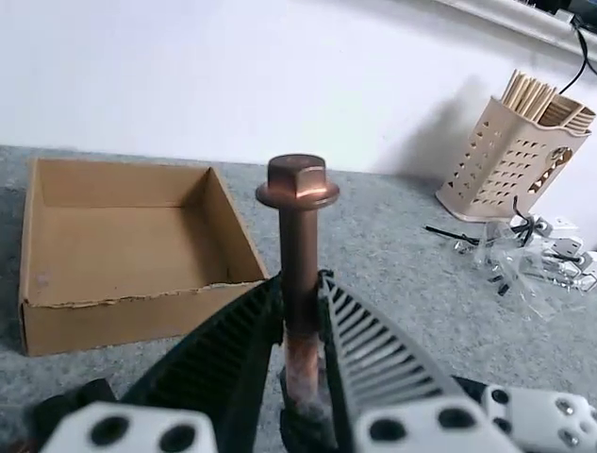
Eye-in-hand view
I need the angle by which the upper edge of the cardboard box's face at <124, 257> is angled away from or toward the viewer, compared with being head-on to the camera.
51 degrees away from the viewer.
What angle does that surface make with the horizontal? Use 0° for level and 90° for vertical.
2 degrees.
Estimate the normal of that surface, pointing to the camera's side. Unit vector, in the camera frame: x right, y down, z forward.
(0.29, -0.82, -0.49)
